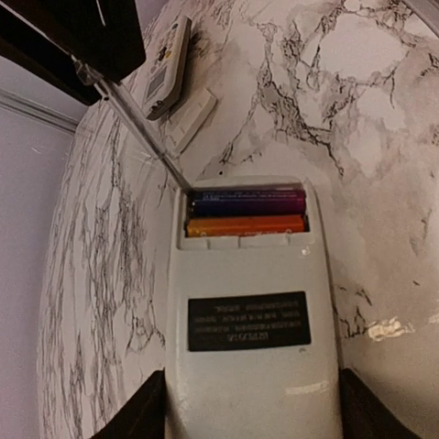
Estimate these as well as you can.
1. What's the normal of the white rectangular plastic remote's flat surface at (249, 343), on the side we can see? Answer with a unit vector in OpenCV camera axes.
x=-0.11, y=-0.51, z=-0.85
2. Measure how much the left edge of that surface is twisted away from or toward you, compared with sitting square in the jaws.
0 deg
